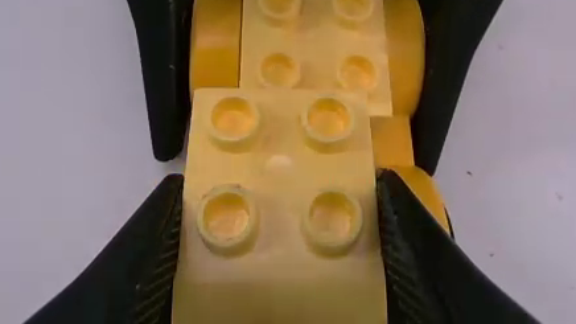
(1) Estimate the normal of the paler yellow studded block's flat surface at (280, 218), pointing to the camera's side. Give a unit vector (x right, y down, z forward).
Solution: [0.07, -0.32, -0.95]
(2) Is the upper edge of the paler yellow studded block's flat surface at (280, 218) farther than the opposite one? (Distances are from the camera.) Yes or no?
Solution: Yes
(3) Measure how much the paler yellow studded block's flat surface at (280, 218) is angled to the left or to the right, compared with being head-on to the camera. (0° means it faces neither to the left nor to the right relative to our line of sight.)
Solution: Right by 4 degrees
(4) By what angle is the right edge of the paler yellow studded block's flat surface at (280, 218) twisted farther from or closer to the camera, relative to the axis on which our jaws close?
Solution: Farther by 4 degrees
